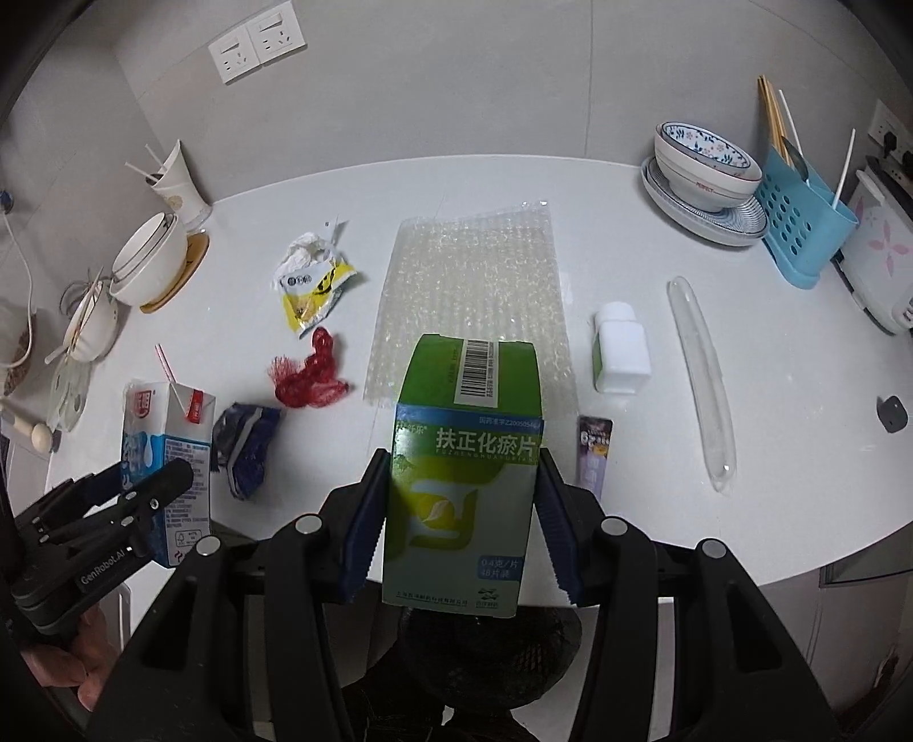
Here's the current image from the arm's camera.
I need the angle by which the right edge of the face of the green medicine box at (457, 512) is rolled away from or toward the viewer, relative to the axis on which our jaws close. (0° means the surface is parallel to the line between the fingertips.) toward the viewer by 1 degree
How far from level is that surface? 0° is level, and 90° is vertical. 21 degrees
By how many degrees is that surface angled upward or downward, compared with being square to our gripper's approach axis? upward by 22 degrees
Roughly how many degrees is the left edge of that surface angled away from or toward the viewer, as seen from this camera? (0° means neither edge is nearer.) away from the viewer by 2 degrees
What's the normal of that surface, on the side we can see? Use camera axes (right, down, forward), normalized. [-0.04, -0.13, -0.99]
